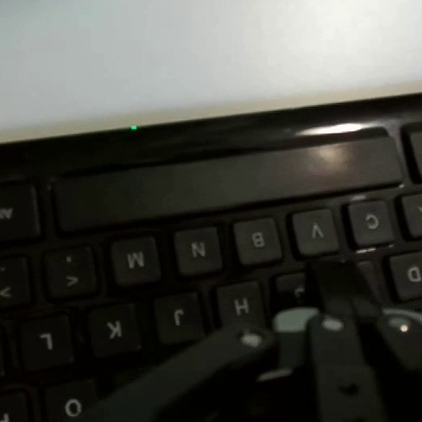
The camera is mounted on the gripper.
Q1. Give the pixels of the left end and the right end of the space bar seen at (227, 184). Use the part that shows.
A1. (56, 210) and (399, 157)

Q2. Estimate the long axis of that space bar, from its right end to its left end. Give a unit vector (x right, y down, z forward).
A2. [-0.98, 0.16, -0.15]

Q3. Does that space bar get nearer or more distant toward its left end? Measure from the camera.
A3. Nearer

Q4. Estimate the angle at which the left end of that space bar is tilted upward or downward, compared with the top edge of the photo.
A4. Down by 9 degrees

